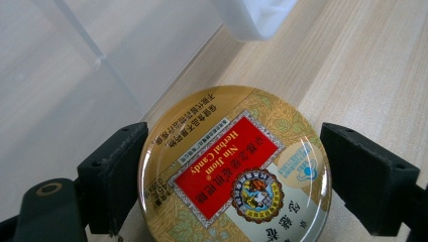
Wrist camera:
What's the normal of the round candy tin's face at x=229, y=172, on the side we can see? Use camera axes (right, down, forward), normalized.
x=-0.01, y=-0.35, z=-0.94
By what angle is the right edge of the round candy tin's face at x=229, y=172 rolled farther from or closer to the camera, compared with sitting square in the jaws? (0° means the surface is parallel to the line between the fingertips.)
1 deg closer to the camera.
